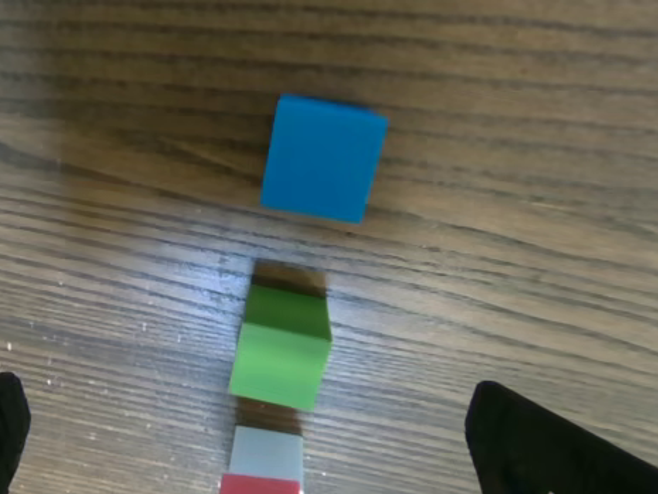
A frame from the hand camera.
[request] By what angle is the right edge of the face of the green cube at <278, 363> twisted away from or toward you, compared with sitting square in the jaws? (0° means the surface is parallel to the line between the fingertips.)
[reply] 0°.
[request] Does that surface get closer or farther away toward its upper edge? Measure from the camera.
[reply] Closer.
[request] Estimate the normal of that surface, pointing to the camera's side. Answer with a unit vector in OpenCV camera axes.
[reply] [0.09, 0.35, -0.93]
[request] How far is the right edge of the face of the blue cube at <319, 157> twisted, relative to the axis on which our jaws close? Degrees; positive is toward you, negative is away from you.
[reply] 0
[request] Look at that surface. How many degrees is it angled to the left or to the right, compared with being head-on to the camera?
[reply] Right by 4°.
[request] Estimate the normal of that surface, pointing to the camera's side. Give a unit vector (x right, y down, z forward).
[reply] [0.09, 0.32, -0.94]
